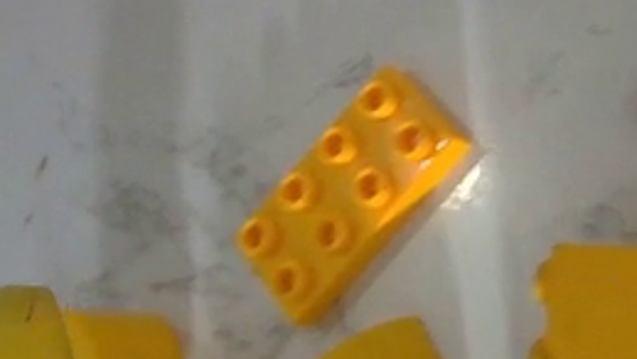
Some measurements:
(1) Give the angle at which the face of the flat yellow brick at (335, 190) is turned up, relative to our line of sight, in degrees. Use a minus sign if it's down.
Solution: 9
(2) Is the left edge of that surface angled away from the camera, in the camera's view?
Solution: yes
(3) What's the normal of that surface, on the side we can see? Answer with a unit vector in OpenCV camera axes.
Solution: [-0.56, -0.14, -0.82]
